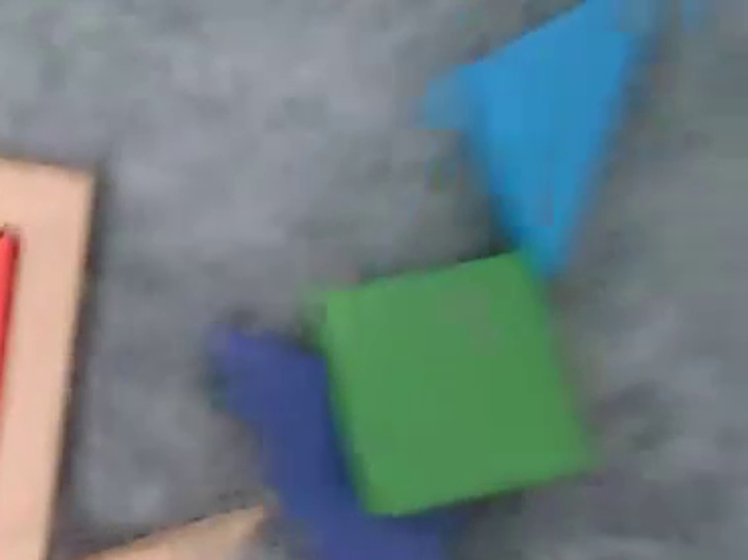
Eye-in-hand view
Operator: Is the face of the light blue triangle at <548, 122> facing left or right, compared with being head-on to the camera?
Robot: Right
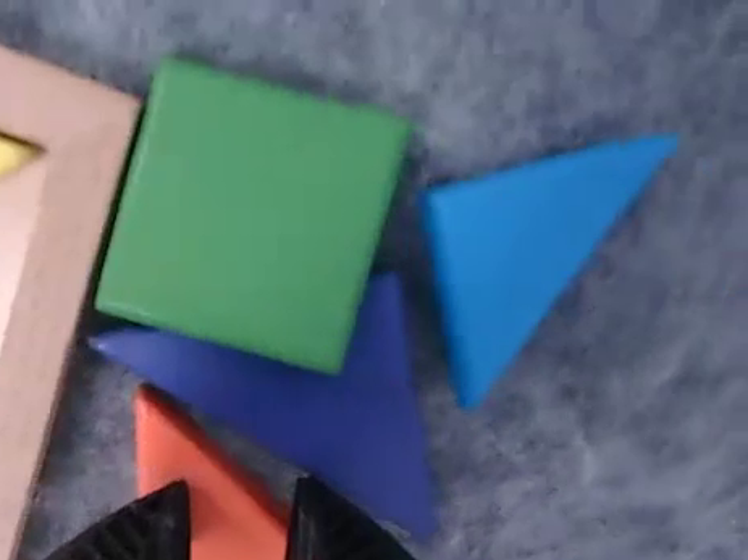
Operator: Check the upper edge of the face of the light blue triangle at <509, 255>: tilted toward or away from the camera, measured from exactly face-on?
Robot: Toward
